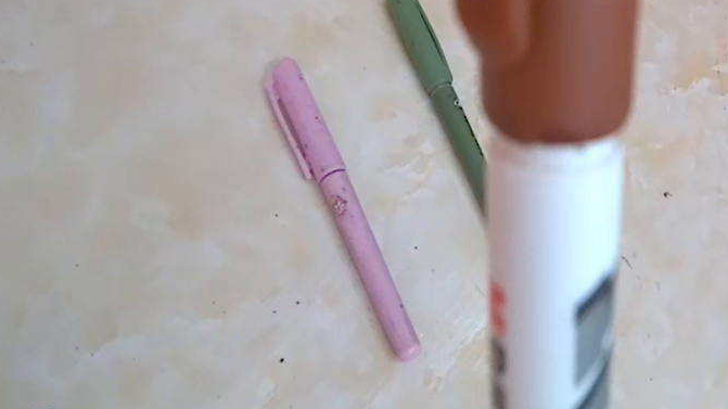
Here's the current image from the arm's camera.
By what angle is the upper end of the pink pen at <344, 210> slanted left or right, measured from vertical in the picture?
25 deg left

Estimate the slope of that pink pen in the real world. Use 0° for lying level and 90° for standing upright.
2 deg

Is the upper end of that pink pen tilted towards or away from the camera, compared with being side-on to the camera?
away

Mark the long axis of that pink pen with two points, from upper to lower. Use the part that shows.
<274, 62> and <413, 357>

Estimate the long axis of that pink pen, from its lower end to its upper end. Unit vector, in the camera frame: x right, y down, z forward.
[-0.43, -0.85, 0.30]

